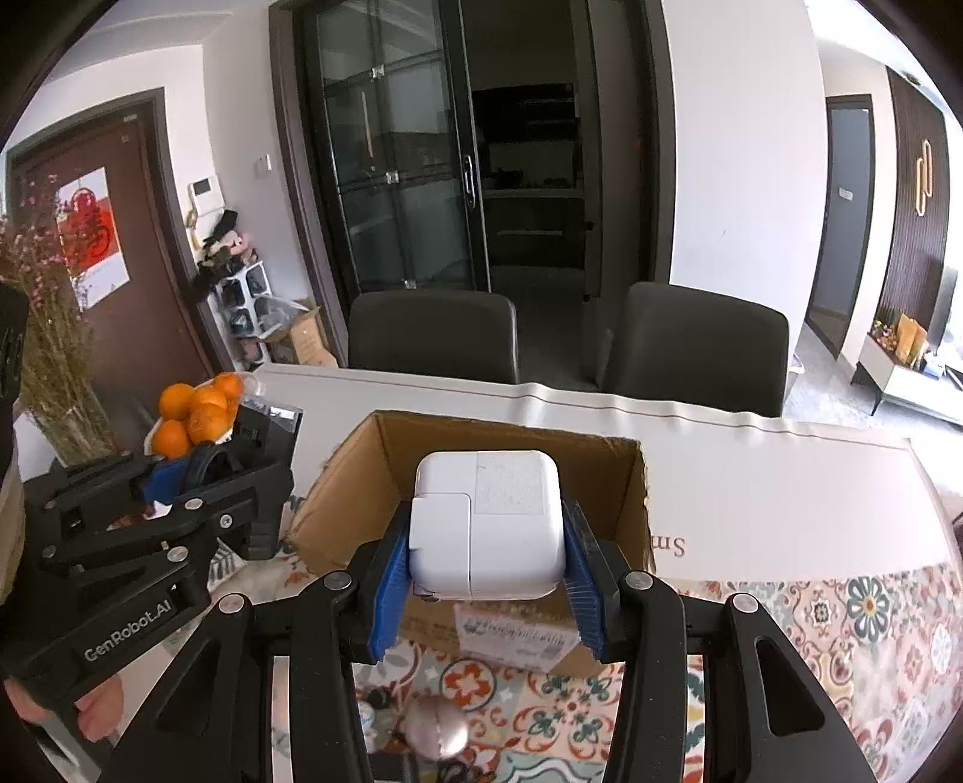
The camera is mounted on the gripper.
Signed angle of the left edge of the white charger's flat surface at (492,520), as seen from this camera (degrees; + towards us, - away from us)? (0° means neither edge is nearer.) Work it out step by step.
Normal (right, down, forward): x=-0.03, y=-0.65, z=-0.76
Result: 0
